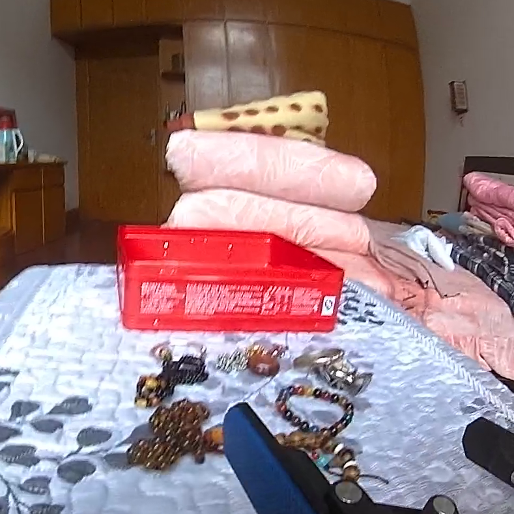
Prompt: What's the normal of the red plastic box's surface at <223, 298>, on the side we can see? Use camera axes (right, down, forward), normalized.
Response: (0.35, 0.22, -0.91)

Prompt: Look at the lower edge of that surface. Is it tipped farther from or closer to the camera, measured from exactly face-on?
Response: farther

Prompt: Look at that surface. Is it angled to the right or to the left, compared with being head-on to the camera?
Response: right

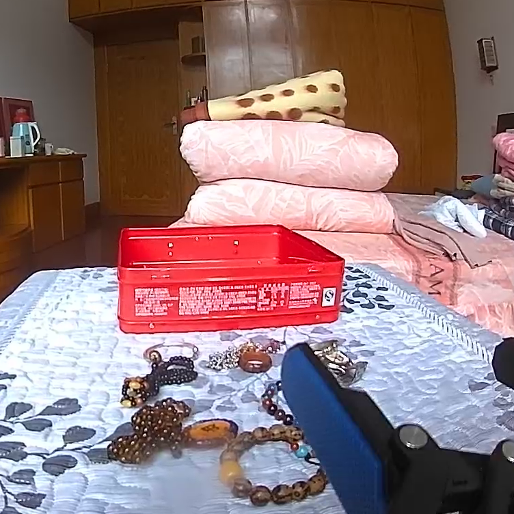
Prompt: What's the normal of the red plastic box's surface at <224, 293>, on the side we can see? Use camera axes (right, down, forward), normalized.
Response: (0.29, 0.23, -0.93)

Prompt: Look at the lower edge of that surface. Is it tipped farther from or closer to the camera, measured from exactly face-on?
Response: farther

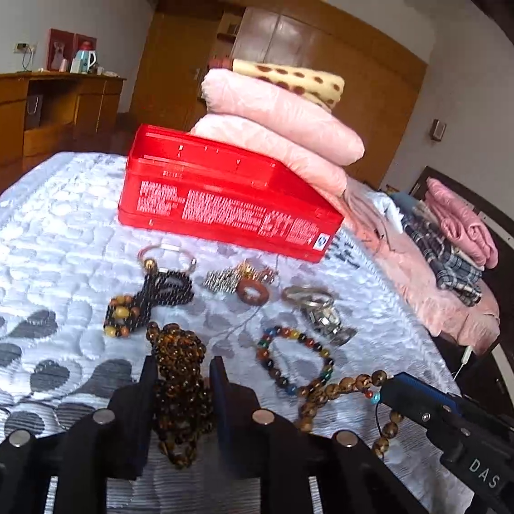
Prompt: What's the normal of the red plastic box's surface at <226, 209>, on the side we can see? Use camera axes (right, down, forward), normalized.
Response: (0.28, 0.57, -0.77)

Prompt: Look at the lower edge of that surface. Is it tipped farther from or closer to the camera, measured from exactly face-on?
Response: farther

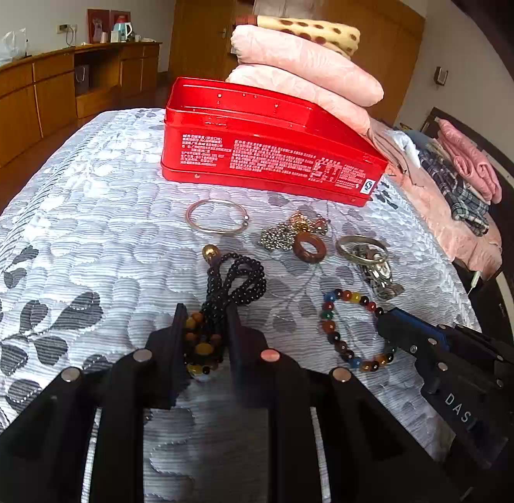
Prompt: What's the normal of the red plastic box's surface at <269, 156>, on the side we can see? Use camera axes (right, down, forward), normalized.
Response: (0.19, 0.76, -0.62)

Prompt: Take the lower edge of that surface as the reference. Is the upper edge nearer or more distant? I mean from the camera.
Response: nearer

